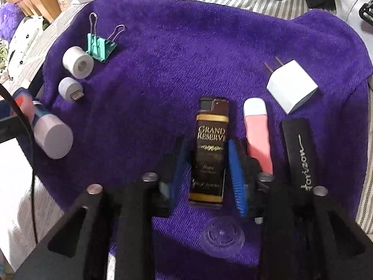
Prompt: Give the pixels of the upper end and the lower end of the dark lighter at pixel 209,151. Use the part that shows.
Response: 214,97 and 205,205

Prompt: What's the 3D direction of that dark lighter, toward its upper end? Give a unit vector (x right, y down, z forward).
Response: [0.12, -0.98, 0.19]

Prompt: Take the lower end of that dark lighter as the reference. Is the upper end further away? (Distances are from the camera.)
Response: Yes

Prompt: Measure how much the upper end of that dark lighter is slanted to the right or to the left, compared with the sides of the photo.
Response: Right by 5°

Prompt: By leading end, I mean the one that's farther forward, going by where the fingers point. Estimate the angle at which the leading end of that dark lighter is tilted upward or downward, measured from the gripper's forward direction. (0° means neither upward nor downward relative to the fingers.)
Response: Up by 50°

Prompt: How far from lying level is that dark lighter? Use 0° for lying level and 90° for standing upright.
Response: 1°

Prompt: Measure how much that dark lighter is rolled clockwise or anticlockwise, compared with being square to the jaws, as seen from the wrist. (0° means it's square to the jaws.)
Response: Clockwise by 6°

